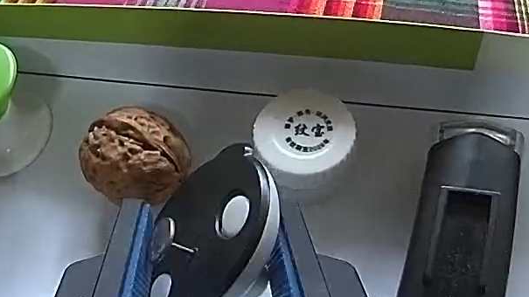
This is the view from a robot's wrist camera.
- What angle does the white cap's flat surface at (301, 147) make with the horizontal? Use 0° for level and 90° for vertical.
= 2°
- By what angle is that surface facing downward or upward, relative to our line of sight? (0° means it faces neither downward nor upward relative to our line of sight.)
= Upward by 34°
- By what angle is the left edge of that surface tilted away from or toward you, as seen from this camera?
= 0°
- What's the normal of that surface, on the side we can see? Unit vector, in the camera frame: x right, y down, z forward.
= x=-0.05, y=-0.55, z=-0.83
